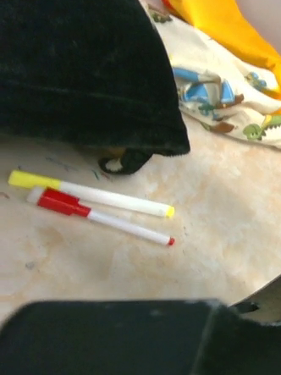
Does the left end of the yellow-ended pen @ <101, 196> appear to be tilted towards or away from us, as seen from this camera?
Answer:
towards
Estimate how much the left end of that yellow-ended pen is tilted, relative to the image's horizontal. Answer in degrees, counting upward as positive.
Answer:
13
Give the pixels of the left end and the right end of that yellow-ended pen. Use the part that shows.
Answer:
<10, 174> and <173, 213>
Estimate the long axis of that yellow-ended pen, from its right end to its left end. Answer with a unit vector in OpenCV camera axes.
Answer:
[-0.93, -0.29, -0.24]
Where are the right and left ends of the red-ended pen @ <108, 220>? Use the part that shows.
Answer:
<173, 243> and <30, 192>
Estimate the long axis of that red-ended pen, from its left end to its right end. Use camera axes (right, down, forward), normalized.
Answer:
[0.89, 0.44, 0.12]
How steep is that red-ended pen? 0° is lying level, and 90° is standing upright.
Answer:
2 degrees
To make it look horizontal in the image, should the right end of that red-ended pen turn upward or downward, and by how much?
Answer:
turn it 20 degrees up
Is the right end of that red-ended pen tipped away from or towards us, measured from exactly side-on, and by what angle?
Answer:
6 degrees away
